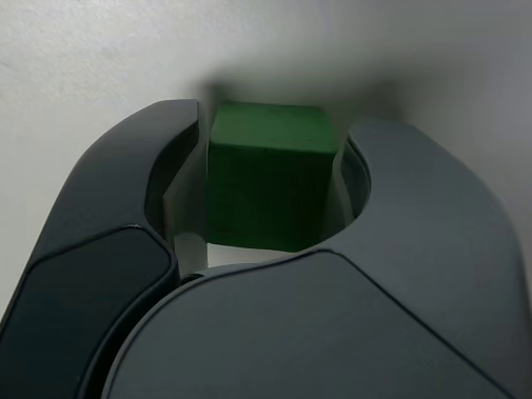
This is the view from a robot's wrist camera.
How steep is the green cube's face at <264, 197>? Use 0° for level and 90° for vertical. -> 6 deg
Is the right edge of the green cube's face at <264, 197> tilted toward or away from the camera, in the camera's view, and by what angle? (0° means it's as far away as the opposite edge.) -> Away from the camera by 1 deg
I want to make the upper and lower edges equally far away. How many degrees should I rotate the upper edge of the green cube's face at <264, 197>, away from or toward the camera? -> Turn it away from the camera by 26 deg
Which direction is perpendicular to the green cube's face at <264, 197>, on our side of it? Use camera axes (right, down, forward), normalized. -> [0.01, 0.44, -0.90]
